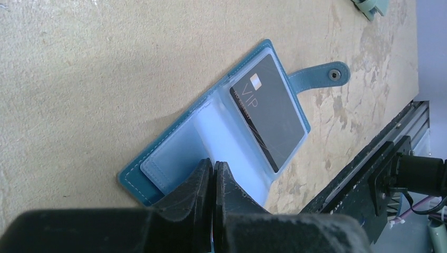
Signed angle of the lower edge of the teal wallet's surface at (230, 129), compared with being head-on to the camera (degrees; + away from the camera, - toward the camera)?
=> 3
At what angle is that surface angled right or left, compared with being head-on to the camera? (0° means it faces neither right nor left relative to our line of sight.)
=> Right by 37°.
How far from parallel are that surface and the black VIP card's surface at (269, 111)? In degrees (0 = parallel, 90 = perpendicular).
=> 1°.
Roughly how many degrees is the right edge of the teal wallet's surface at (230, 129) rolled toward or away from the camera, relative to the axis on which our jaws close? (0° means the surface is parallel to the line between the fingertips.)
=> Away by 36°.
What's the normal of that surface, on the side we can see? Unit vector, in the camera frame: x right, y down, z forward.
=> x=0.58, y=0.03, z=-0.81
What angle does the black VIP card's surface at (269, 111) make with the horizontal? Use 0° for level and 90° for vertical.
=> 2°.
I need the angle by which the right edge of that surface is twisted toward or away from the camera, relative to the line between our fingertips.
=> Away by 37°.
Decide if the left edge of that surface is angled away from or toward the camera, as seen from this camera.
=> Toward.
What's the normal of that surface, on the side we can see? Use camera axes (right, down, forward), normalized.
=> x=0.60, y=0.02, z=-0.80
